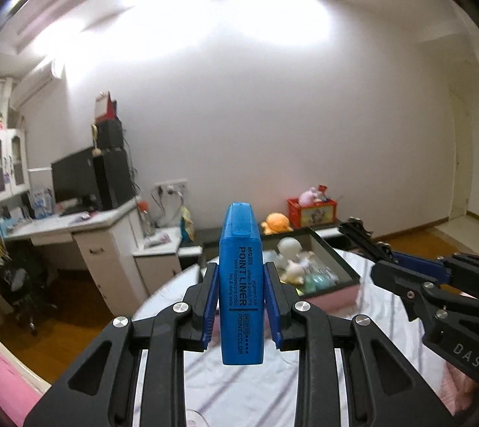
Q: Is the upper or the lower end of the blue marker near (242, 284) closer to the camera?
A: the lower end
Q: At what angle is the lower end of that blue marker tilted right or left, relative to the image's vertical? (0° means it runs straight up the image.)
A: 0 deg
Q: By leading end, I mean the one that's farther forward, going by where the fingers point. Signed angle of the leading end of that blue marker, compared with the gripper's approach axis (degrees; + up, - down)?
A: 45
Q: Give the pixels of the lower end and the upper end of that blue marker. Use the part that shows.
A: (241, 365) and (243, 203)
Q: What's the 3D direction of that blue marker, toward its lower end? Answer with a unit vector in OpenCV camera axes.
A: [-0.01, 0.86, -0.51]
